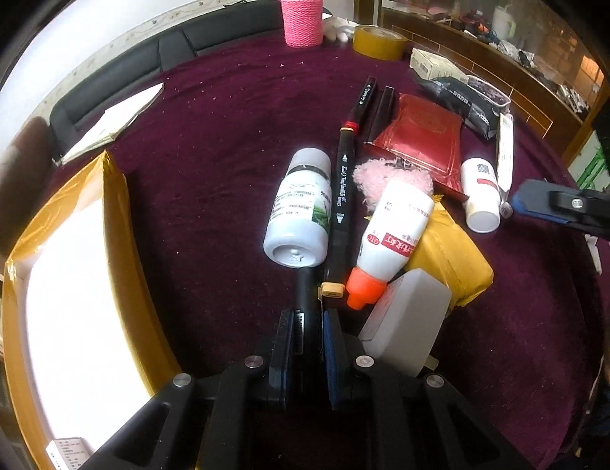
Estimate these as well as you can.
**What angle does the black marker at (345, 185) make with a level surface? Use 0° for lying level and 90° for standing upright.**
1°

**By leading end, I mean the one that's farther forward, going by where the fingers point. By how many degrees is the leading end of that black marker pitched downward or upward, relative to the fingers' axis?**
51° up

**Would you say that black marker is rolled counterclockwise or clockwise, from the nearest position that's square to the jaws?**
CW

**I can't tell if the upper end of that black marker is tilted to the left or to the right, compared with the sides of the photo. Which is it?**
right

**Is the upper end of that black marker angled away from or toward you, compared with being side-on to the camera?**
away

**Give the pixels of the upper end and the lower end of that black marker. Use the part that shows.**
(358, 75) and (326, 296)

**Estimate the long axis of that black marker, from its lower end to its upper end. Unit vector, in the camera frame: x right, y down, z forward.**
[0.20, -0.85, 0.49]

